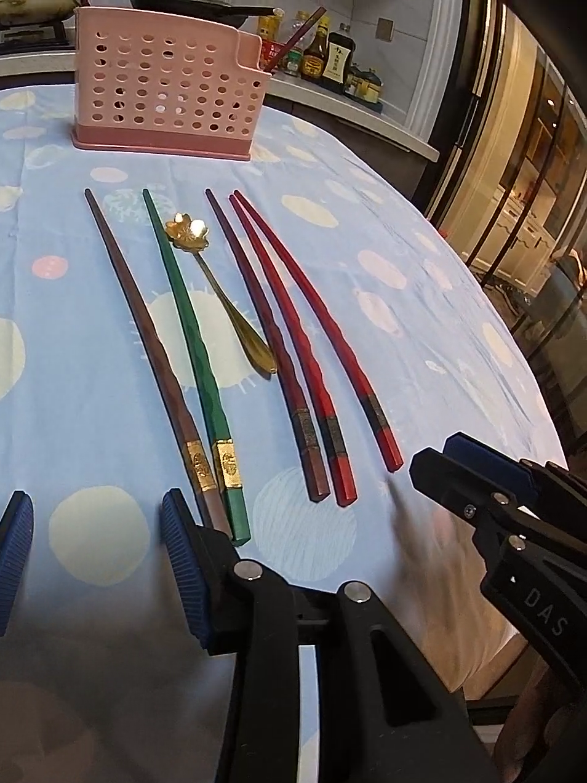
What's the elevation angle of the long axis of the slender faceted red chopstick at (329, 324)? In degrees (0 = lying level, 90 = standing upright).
0 deg.
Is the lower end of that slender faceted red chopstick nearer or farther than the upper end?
Nearer.
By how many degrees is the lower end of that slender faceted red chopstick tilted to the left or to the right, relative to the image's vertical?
30 deg right.
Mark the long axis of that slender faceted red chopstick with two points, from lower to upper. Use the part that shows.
(397, 470) and (235, 191)
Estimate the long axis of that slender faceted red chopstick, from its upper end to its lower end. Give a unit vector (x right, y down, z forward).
x=0.37, y=0.83, z=-0.42
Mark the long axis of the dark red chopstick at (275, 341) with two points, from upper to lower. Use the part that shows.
(206, 189) and (321, 500)
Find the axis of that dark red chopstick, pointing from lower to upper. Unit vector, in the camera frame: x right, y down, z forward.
x=-0.28, y=-0.83, z=0.48
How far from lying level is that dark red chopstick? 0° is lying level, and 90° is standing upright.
1 deg.
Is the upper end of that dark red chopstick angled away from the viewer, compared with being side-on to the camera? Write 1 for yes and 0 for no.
1
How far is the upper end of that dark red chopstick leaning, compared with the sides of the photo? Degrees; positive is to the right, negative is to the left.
-20
